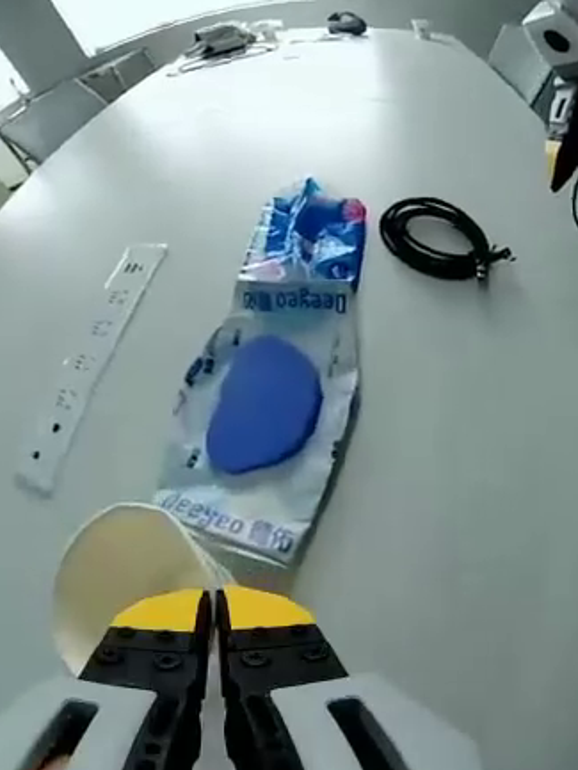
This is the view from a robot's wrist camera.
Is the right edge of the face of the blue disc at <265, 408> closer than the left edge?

yep

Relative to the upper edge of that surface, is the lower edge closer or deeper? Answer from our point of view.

closer

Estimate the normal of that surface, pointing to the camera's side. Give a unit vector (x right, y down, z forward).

(-0.12, -0.50, -0.86)

